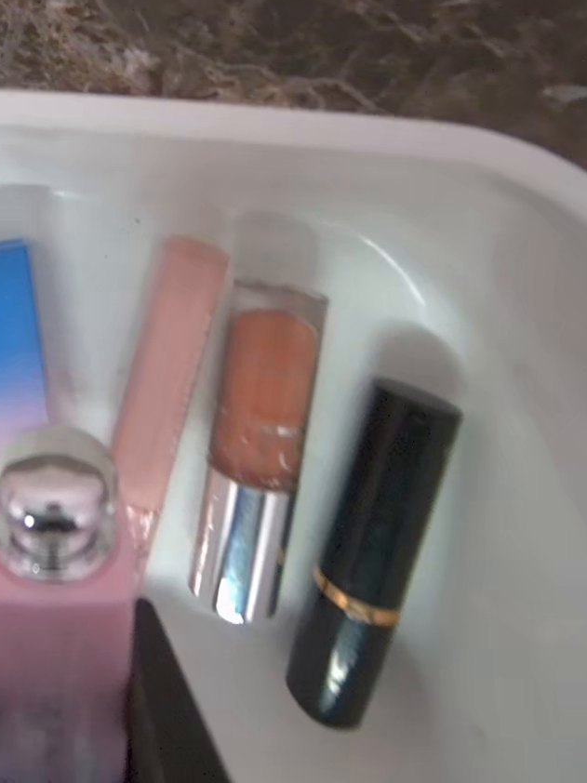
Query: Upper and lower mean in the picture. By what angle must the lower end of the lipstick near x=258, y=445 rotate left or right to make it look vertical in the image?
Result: Turn it right by 9°
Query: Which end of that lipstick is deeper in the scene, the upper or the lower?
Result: The lower end
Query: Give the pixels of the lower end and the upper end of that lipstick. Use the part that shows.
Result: x=229, y=621 and x=284, y=286
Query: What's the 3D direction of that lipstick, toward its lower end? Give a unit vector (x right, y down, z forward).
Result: (-0.20, 0.95, 0.23)
